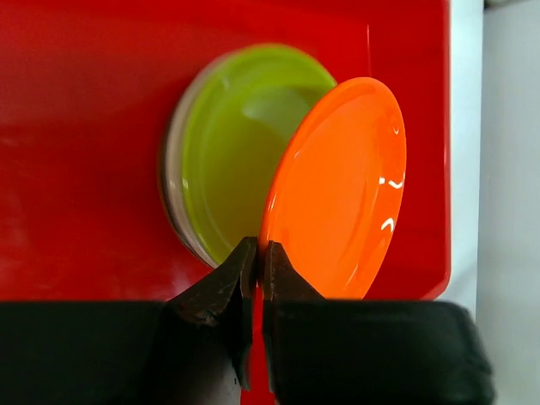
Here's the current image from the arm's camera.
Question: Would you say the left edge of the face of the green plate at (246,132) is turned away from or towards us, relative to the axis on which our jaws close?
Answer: Towards

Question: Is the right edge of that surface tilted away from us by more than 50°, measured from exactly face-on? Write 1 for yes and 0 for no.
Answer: 0

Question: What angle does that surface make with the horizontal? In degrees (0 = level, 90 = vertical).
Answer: 1°

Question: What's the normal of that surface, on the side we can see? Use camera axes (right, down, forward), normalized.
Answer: [0.64, 0.06, -0.76]

